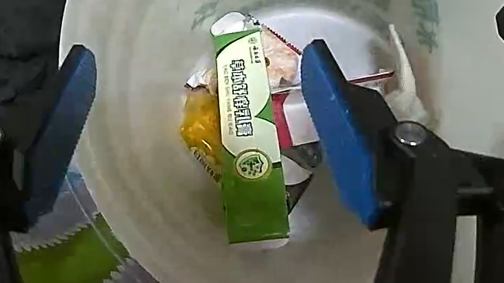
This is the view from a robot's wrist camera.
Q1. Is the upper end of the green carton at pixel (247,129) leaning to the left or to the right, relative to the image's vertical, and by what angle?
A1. left by 6 degrees

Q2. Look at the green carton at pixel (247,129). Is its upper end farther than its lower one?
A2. yes

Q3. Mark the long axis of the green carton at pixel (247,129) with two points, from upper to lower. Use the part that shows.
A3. (233,12) and (258,244)

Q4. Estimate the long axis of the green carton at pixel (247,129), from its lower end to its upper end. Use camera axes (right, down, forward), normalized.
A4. (-0.10, -0.89, 0.45)

